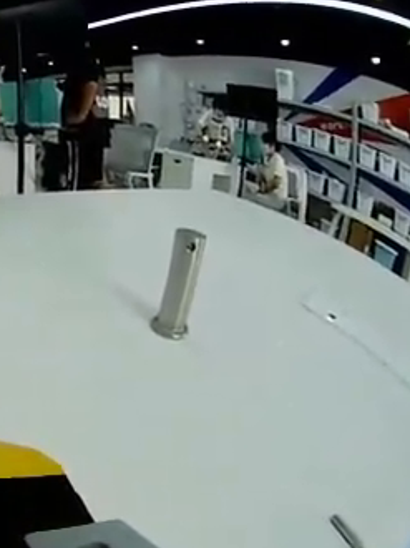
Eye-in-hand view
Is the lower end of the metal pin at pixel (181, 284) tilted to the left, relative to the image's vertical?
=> Yes
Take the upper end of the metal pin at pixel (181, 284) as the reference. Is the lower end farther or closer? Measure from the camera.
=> Farther
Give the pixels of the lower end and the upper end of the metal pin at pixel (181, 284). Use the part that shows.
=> (166, 337) and (191, 230)
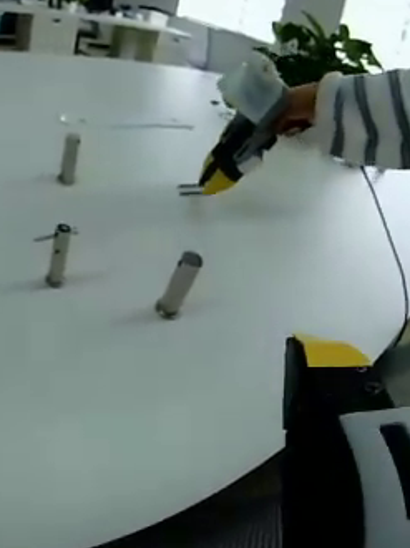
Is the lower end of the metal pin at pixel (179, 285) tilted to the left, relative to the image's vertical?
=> Yes
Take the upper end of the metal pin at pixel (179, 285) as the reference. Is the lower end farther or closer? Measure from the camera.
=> Farther
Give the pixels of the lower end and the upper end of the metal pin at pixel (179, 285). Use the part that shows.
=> (163, 316) and (195, 252)
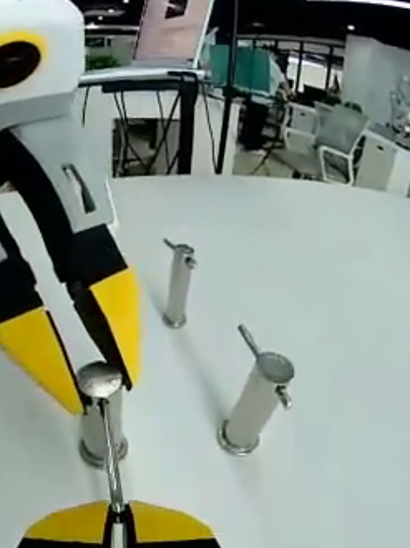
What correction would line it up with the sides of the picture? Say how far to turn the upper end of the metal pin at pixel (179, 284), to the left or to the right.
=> Turn it 8 degrees to the left
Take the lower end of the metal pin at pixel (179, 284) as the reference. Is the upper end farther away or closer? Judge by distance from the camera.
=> Closer
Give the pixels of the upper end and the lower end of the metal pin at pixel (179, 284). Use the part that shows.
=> (185, 242) and (173, 327)
